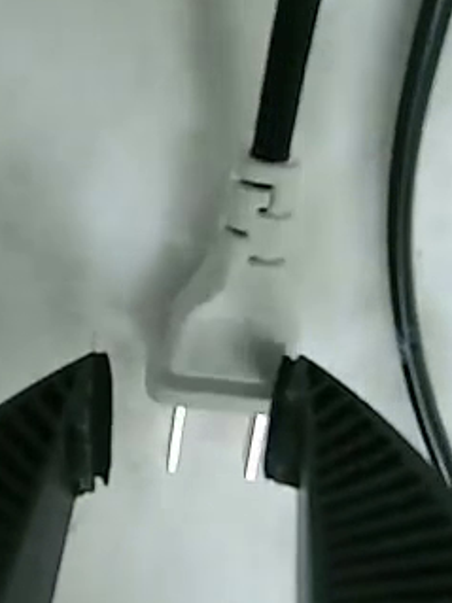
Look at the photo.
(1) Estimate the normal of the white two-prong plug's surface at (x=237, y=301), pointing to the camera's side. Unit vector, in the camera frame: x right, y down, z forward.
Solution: (0.08, 0.45, -0.89)
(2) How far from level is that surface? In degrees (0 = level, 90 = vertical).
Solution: 2°.
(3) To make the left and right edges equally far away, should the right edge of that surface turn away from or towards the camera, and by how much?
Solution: Turn it towards the camera by 6°.
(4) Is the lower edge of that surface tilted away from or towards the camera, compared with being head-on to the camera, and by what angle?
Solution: Away by 27°.
